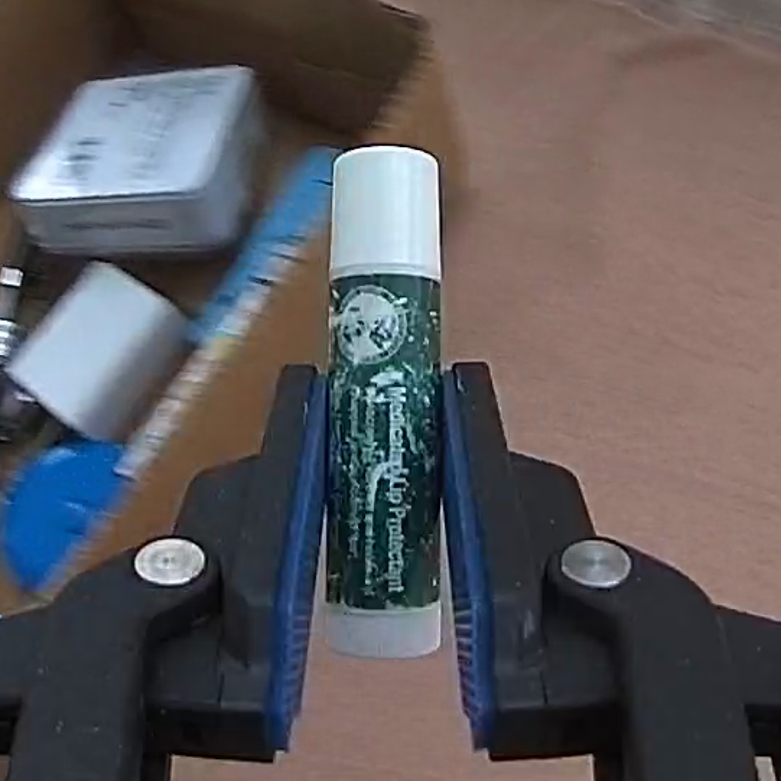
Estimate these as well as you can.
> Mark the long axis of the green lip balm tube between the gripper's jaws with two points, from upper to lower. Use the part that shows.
(389, 146) and (377, 657)
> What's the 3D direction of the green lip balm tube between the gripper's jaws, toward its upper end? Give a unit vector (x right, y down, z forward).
(0.02, -0.99, 0.15)
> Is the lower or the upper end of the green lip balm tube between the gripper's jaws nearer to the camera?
Lower
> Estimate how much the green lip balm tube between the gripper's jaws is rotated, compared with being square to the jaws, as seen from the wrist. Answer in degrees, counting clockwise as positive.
2
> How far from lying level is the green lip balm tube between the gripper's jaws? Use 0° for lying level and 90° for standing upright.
12°
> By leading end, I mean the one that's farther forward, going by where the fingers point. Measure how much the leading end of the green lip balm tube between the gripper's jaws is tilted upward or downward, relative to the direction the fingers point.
Up by 52°
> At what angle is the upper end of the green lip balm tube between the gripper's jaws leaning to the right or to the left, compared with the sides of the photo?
Right by 1°
